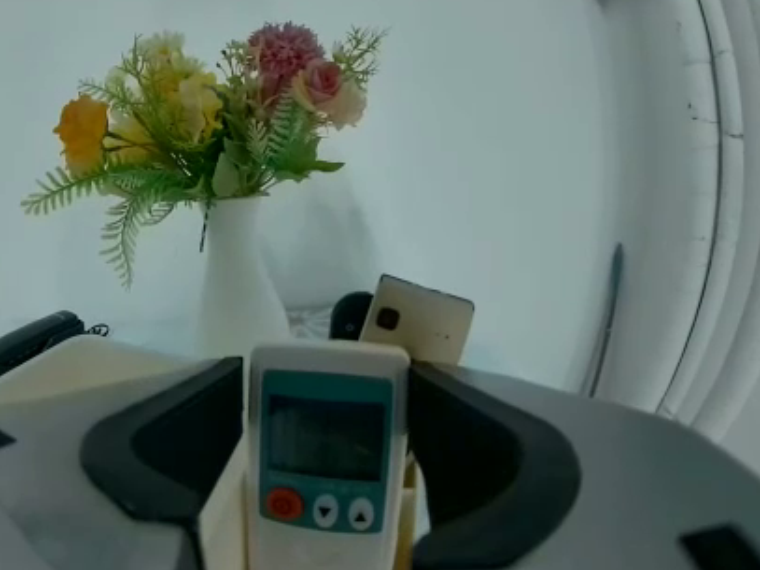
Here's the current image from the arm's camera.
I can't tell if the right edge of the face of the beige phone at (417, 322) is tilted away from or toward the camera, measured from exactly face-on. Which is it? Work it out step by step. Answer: Normal (right, down, forward): x=0.08, y=0.05, z=-1.00
Result: Away from the camera.
